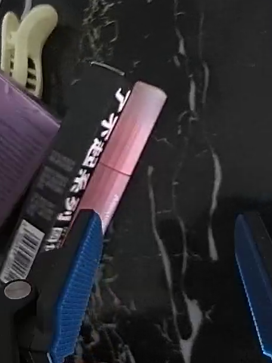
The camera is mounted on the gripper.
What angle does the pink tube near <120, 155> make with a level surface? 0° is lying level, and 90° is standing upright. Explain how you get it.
Ends: upper <152, 86>; lower <90, 225>
Axis, lower to upper (right, down, forward): (0.41, -0.91, -0.04)
Up: (-0.37, -0.12, -0.92)
Result: 0°.
